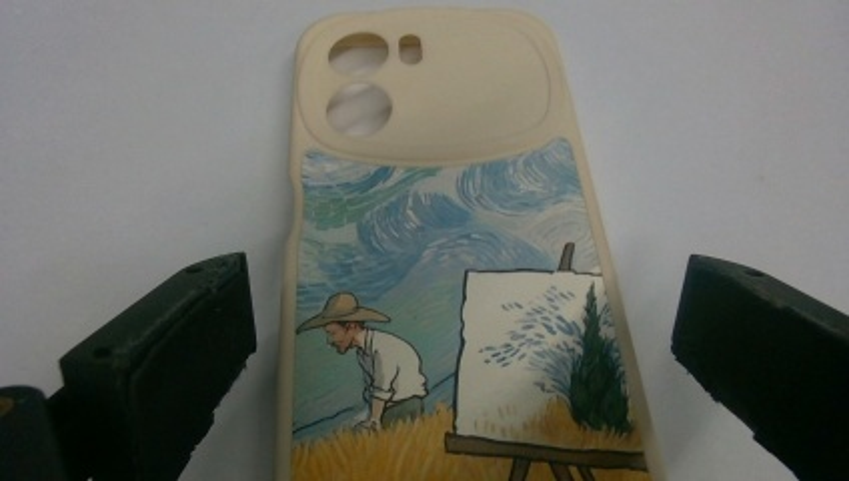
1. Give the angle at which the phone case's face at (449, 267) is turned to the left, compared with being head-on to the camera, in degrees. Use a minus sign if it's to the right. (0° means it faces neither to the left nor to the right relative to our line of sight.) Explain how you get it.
Normal (right, down, forward): x=0.01, y=-0.39, z=-0.92
Result: -4
